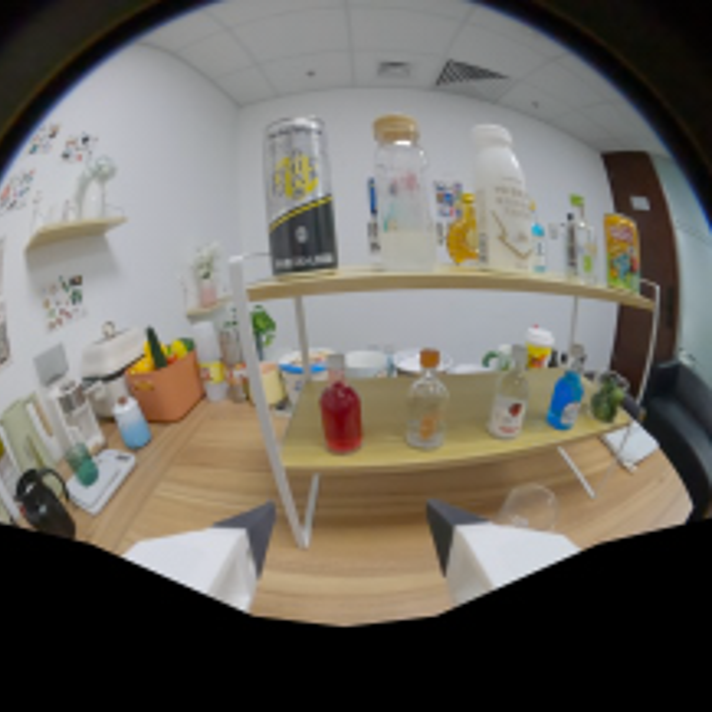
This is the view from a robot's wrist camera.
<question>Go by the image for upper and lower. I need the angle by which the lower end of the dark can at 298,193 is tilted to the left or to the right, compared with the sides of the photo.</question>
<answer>4 deg right.</answer>
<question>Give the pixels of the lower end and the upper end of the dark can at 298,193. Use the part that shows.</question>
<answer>304,271 and 294,120</answer>
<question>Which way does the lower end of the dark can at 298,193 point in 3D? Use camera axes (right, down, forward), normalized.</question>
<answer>(0.05, 0.94, 0.34)</answer>
